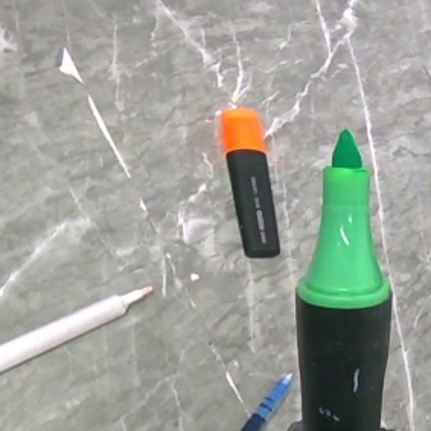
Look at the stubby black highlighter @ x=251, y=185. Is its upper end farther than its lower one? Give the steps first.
Ends: upper x=240, y=109; lower x=261, y=257
Axis, lower to upper (right, down, forward): (-0.09, -0.90, 0.43)
Result: yes
